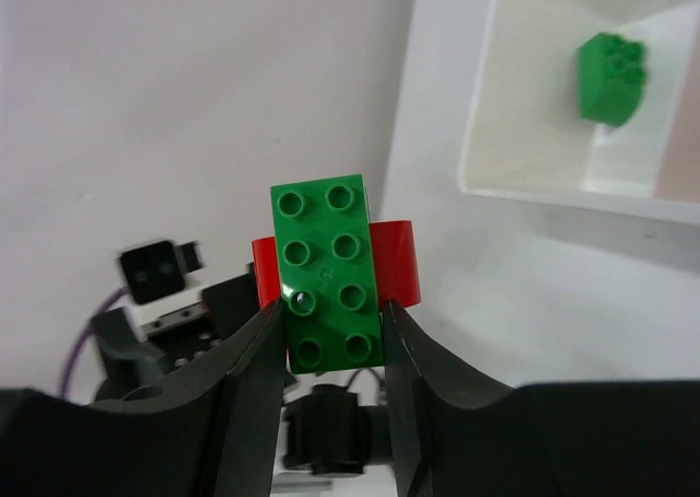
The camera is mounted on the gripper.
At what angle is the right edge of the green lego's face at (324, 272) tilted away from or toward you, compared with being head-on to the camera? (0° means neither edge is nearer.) 5° toward
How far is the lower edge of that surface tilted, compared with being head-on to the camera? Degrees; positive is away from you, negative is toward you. -1
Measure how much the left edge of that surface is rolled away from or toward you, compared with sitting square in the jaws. 0°
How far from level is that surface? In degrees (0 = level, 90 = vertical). 72°
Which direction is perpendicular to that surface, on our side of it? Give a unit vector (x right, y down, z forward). [-0.02, -0.07, -1.00]
